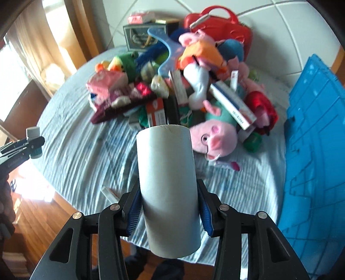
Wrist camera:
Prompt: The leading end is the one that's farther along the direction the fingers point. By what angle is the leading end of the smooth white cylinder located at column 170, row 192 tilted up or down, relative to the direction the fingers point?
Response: up by 63°

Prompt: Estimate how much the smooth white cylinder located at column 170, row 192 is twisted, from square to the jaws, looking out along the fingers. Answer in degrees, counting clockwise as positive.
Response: -6

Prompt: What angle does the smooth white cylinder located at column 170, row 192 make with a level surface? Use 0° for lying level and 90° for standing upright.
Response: 13°

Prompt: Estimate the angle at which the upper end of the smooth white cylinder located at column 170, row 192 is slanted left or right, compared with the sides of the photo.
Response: left by 5°

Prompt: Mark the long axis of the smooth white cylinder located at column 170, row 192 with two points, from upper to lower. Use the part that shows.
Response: column 164, row 125 and column 176, row 258

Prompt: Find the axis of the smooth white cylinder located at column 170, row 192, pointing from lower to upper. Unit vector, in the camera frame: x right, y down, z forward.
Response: (-0.09, -0.96, 0.26)

